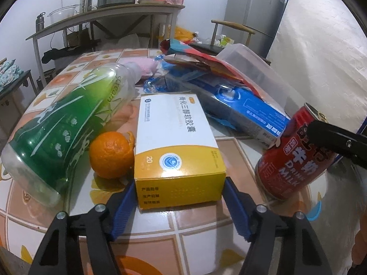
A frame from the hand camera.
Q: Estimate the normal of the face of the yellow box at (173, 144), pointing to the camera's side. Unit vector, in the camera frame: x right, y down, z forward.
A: [0.09, -0.68, -0.73]
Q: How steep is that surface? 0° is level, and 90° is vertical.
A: 4°.
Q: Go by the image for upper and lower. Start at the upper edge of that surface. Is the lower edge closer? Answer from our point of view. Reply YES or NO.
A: YES
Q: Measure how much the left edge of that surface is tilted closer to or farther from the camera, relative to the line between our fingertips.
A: Closer to the camera by 3°.
